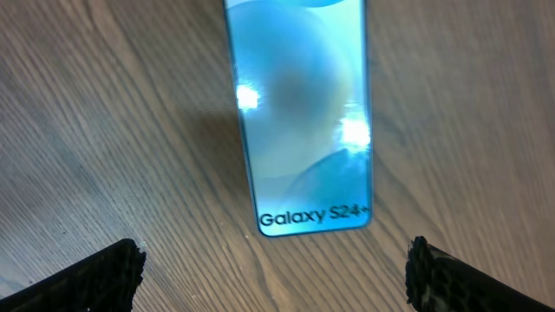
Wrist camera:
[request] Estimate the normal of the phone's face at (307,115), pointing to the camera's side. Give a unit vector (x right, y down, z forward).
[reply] (-0.01, 0.27, -0.96)
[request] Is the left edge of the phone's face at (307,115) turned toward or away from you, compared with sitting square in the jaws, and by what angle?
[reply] 0°
